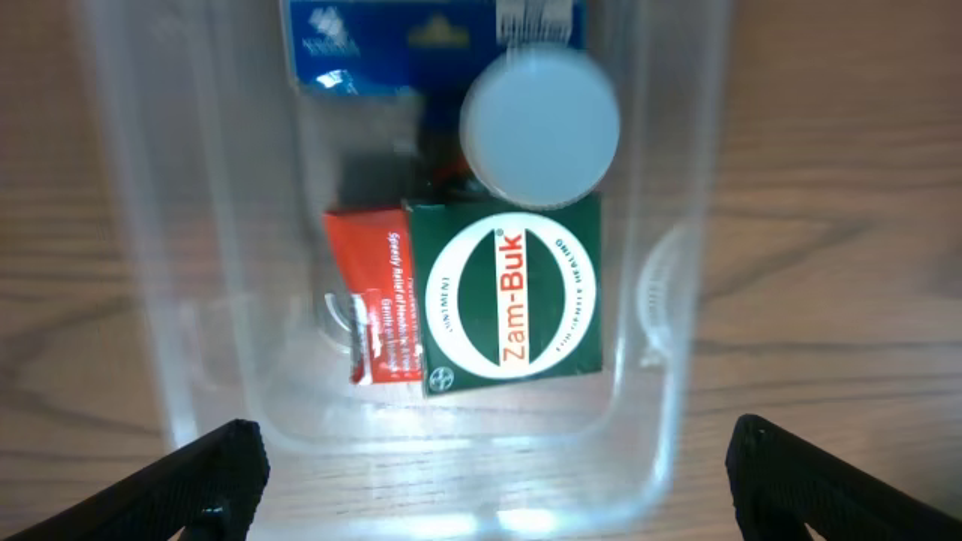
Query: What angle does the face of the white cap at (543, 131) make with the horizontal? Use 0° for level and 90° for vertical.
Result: 3 degrees.
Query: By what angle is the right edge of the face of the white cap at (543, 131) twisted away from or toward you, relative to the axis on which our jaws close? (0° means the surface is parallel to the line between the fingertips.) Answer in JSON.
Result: {"direction": "away", "degrees": 2}
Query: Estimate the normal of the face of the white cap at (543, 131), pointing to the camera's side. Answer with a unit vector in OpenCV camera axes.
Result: x=0.03, y=0.29, z=-0.96
